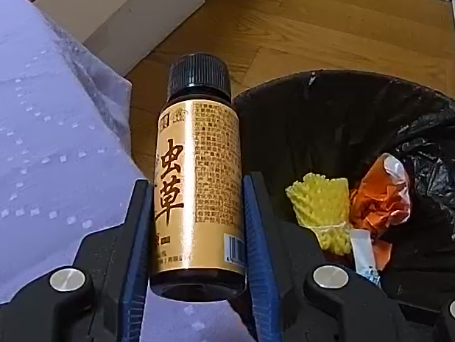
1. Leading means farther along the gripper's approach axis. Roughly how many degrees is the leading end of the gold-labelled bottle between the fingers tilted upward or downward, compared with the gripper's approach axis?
up by 33°
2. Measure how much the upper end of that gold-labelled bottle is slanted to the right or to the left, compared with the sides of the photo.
left by 2°
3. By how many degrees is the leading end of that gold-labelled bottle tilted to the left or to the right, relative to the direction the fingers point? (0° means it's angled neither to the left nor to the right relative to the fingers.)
left by 2°
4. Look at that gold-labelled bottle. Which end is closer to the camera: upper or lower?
lower
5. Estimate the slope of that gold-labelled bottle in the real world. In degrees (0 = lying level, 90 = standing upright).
7°
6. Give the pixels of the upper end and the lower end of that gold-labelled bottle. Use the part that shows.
column 194, row 53 and column 203, row 301
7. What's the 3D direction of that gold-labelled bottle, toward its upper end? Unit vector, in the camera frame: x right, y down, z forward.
x=-0.07, y=-0.86, z=0.50
